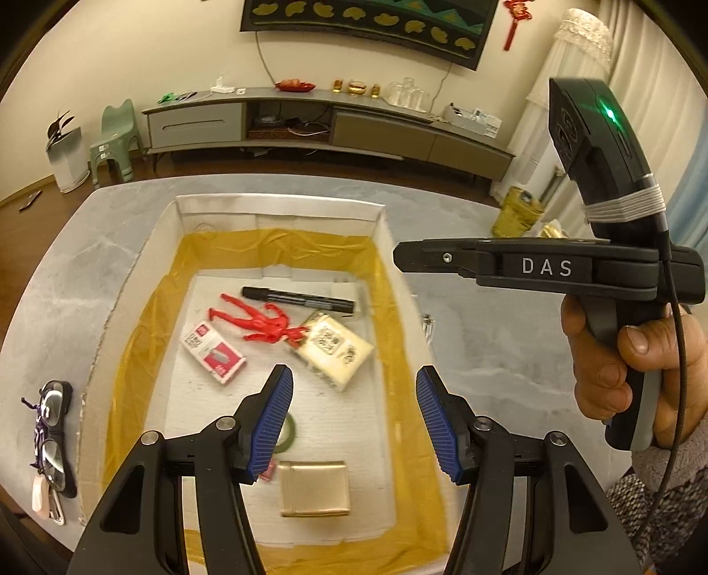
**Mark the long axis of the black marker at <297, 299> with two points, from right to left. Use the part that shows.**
<354, 308> and <241, 291>

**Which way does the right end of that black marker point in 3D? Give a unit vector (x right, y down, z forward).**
(0.99, 0.14, -0.09)

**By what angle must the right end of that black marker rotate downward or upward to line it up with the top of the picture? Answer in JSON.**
{"turn": "up", "degrees": 8}

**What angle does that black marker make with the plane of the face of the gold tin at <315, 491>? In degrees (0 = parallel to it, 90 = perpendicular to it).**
10 deg

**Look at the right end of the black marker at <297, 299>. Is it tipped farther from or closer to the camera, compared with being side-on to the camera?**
closer

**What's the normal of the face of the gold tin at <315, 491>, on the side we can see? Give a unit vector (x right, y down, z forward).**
(0.19, -0.65, -0.73)

